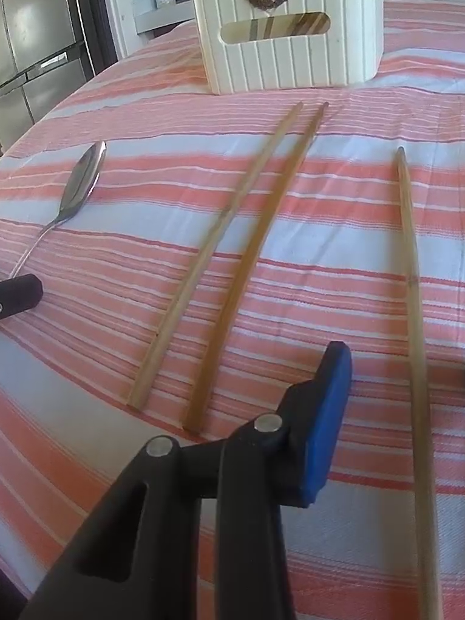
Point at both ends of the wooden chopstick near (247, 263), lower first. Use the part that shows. (190, 431) and (326, 102)
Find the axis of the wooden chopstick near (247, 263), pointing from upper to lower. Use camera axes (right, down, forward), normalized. [-0.33, 0.82, -0.46]
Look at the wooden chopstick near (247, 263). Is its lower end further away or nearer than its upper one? nearer
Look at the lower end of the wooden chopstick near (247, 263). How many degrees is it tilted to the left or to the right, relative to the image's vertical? to the left by 23°
